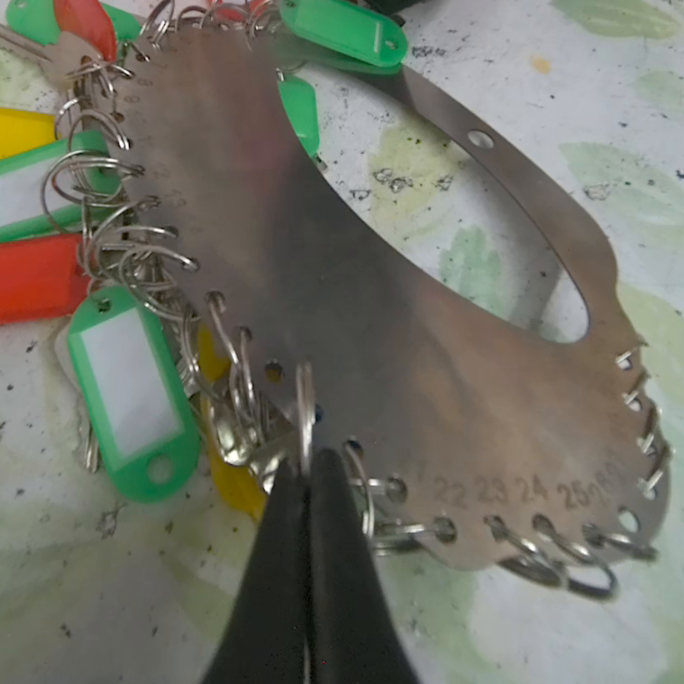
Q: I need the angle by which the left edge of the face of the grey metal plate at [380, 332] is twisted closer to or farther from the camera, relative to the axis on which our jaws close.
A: Closer to the camera by 14 degrees.
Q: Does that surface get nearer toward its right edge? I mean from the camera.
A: No.
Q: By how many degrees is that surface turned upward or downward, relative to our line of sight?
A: Upward by 28 degrees.
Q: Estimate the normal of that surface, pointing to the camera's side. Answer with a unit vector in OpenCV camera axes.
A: x=0.29, y=-0.43, z=-0.85
